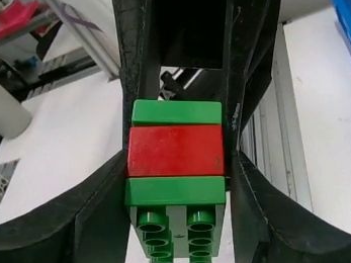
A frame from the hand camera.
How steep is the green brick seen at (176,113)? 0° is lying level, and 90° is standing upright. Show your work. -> Ends: right (221,111); left (131,114)
Axis, left to right (right, down, forward): (1.00, -0.02, -0.04)
Up: (-0.46, -0.62, -0.63)
Result: 25°
